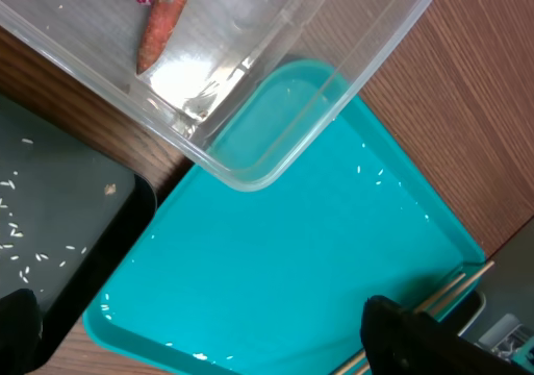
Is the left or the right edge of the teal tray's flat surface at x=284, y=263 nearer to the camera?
Left.
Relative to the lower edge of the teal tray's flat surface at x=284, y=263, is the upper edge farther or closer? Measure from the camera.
Closer.
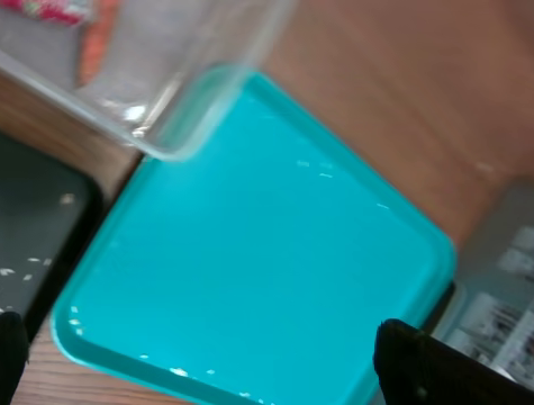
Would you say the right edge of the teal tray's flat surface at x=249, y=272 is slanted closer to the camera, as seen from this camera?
Nope.
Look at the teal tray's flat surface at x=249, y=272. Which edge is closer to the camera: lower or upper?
Upper.
